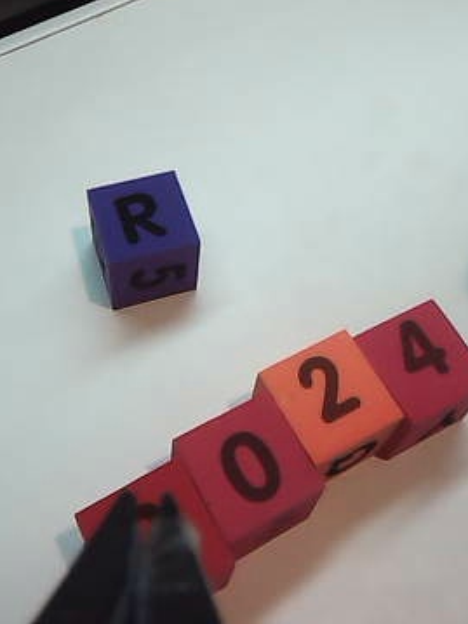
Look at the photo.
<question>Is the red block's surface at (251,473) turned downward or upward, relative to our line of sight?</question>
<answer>Up.</answer>
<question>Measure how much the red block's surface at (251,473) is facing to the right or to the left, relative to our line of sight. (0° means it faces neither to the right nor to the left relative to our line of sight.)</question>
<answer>6° right.</answer>
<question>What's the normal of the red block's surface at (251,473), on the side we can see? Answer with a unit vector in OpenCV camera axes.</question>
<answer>[0.09, -0.46, -0.89]</answer>
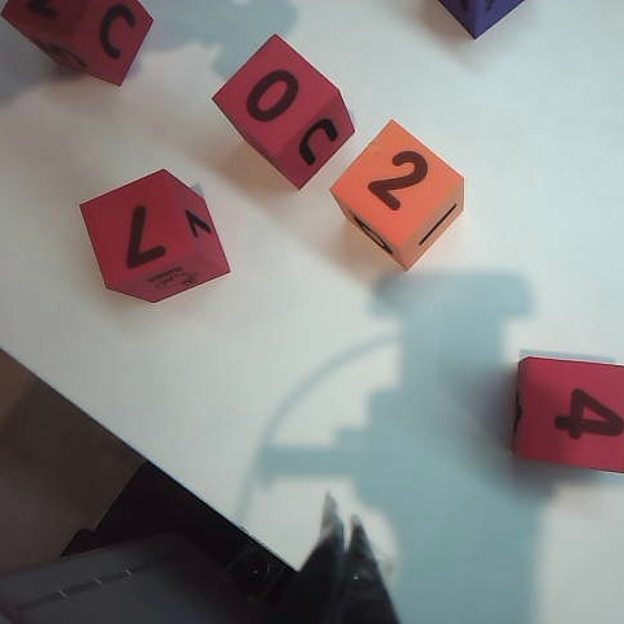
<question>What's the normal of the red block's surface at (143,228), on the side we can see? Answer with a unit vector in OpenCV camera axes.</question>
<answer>[-0.22, -0.14, -0.97]</answer>
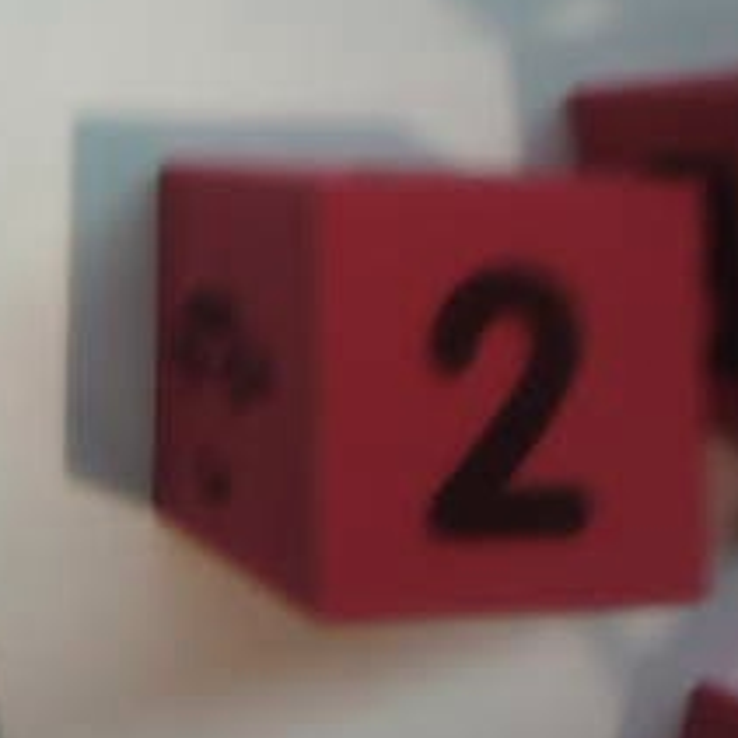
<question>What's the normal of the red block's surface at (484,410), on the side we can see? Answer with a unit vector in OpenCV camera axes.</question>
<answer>[0.49, 0.09, -0.87]</answer>
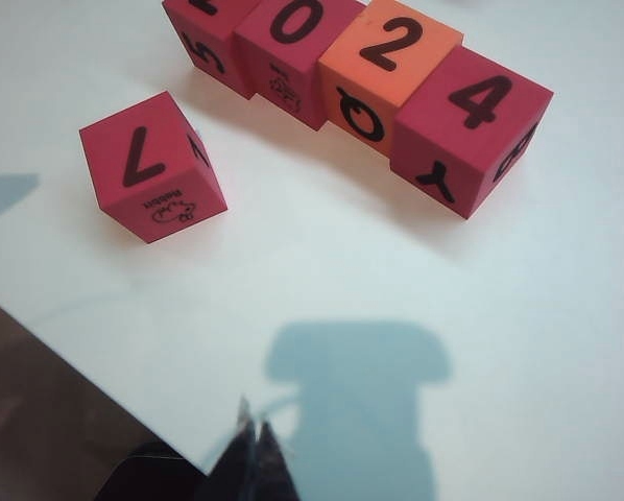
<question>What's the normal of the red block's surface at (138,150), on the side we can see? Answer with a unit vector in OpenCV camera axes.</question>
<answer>[-0.12, -0.33, -0.94]</answer>
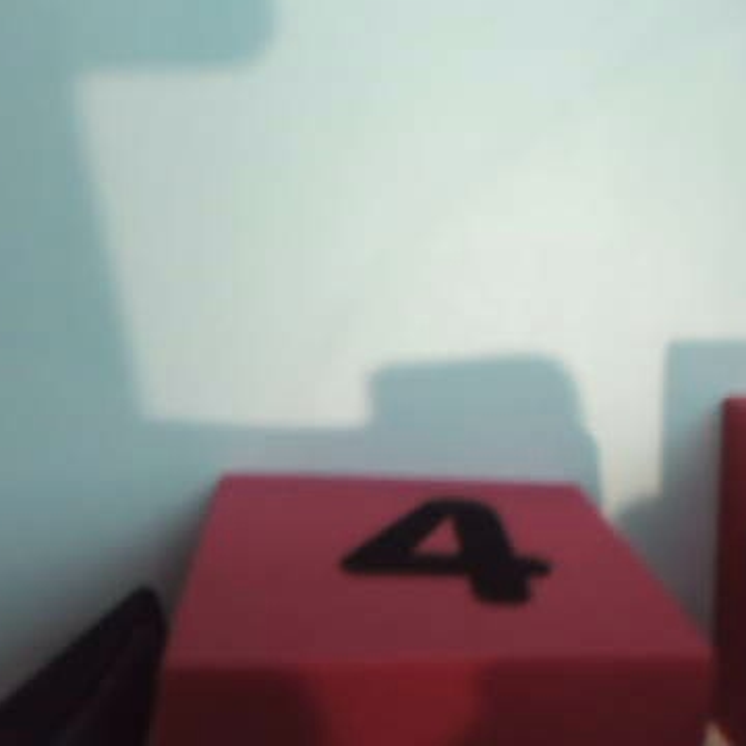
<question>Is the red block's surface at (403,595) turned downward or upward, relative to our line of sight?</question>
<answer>Up.</answer>
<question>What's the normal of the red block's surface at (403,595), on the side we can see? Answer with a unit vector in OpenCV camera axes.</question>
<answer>[0.08, -0.98, -0.20]</answer>
